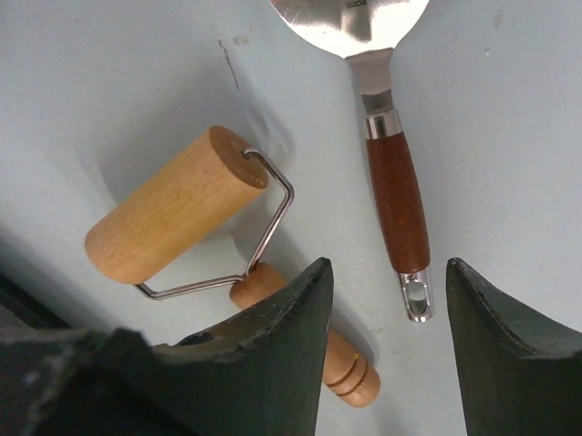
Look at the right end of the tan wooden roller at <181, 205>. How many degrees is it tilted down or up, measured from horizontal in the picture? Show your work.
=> Ends: right <252, 149>; left <99, 270>
Result: up by 38 degrees
